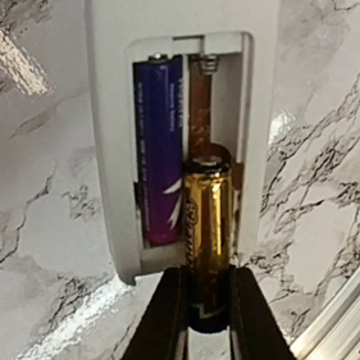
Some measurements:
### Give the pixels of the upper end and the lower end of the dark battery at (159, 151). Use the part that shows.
(159, 57) and (161, 245)

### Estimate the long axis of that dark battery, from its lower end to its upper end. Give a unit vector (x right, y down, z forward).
x=0.01, y=-0.82, z=-0.57

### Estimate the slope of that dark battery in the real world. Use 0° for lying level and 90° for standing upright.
25°

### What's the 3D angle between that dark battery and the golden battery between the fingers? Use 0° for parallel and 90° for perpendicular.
11°

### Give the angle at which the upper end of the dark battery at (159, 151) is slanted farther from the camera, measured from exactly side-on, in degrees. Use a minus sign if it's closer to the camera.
-32

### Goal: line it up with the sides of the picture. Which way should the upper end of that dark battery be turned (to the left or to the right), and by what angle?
Turn it right by 1°

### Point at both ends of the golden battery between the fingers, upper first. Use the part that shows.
(209, 145) and (208, 331)

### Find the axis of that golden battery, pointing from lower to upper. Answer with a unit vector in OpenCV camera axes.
x=-0.02, y=-0.91, z=-0.40

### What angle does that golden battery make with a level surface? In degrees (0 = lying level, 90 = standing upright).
15°

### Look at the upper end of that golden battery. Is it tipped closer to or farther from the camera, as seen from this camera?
Closer

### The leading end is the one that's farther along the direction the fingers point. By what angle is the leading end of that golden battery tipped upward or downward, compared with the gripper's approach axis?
Up by 74°

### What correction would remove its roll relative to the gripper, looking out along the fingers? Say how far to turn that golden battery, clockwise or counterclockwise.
Turn it CCW by 1°

